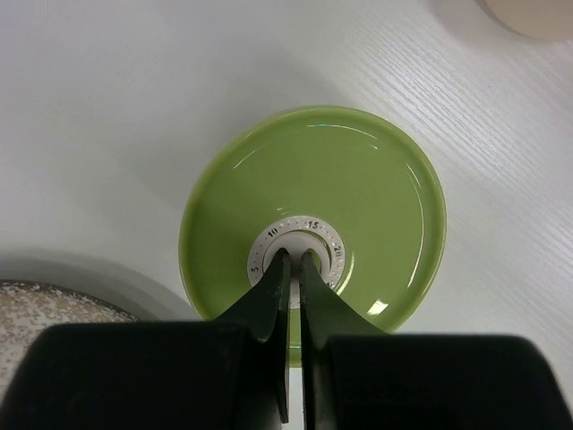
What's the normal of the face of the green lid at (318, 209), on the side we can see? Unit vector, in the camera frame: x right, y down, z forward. [0.09, 0.28, -0.96]
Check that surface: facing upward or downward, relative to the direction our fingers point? Up
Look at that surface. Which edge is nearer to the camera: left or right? Left
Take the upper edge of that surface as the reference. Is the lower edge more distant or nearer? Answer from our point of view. More distant
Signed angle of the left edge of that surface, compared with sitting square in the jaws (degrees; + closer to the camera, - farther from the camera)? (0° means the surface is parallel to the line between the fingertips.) 7
